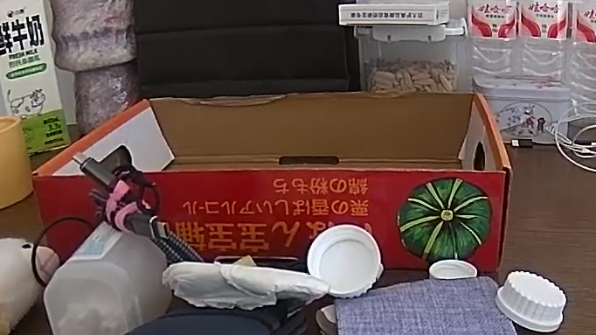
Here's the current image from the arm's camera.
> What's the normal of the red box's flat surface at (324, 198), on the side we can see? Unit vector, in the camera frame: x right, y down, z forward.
[-0.16, 0.36, -0.92]
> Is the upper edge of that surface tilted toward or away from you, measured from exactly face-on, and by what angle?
24° toward me
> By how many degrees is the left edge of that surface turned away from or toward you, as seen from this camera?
8° away from me
